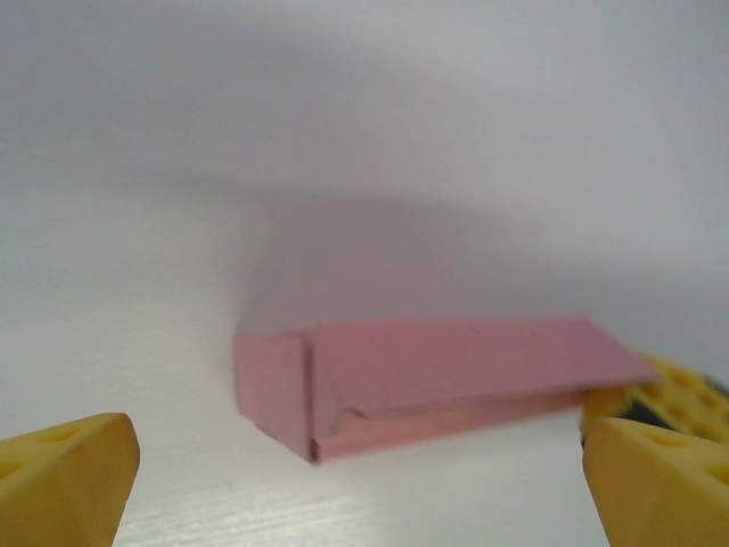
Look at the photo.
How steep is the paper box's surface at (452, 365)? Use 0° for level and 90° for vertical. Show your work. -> Normal (right, down, forward): x=0.29, y=-0.84, z=-0.46
Up: x=0.50, y=-0.06, z=-0.87
Result: 54 deg
